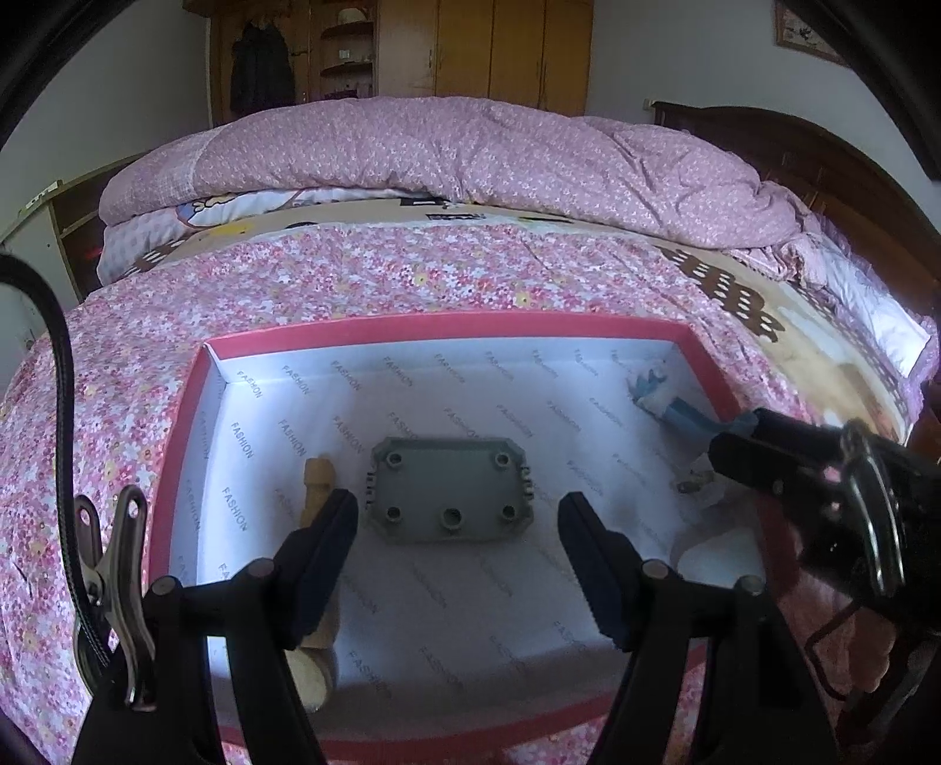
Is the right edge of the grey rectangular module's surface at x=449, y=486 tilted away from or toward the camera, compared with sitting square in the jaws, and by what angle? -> Away by 6°.
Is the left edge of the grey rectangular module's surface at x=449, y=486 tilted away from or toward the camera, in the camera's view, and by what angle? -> Toward by 6°.
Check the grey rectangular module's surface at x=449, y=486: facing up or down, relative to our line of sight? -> Up.
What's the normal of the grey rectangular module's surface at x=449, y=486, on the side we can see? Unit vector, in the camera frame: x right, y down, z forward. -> (0.15, -0.56, -0.81)
